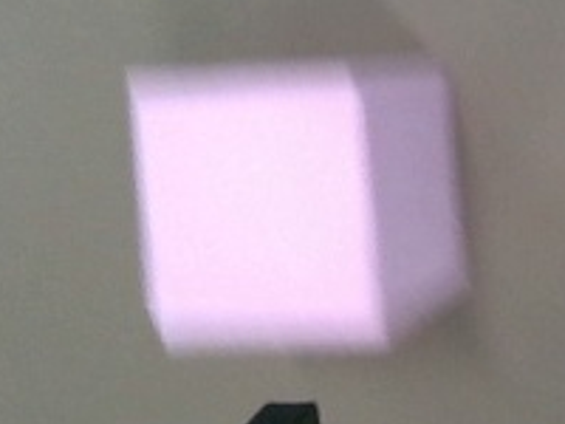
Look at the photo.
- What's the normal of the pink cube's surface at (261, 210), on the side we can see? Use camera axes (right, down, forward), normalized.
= (-0.48, 0.18, -0.86)
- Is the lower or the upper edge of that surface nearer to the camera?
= the upper edge
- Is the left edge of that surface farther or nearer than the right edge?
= farther
